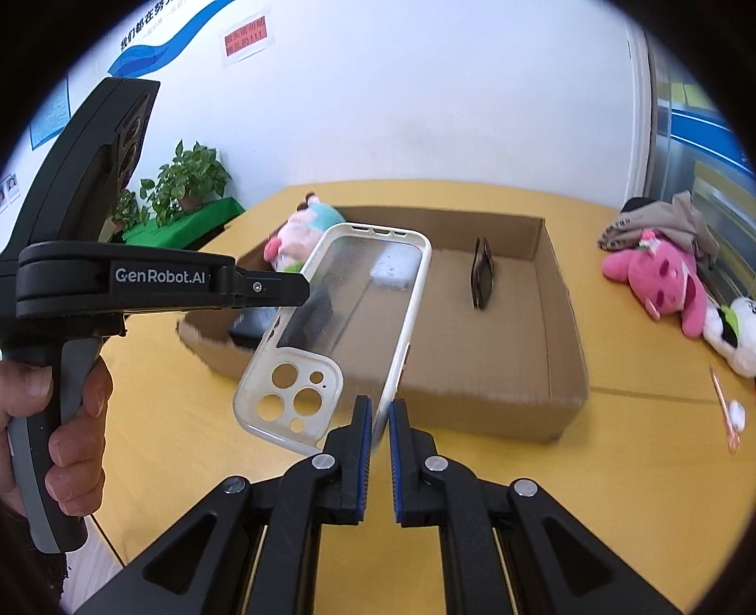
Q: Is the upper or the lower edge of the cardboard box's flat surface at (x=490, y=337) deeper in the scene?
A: the upper edge
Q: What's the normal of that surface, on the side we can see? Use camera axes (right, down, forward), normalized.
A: x=-0.11, y=-0.77, z=-0.63
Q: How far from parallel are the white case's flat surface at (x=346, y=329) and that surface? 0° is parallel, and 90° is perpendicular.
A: 14°
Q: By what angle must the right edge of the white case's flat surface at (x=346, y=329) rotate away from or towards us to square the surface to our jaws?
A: turn it 6° away from us
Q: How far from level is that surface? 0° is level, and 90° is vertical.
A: 15°
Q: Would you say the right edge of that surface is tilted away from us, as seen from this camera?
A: nope
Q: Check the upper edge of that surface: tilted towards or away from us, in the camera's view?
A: away from us
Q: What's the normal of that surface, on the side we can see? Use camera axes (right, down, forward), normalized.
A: x=-0.11, y=-0.59, z=-0.80
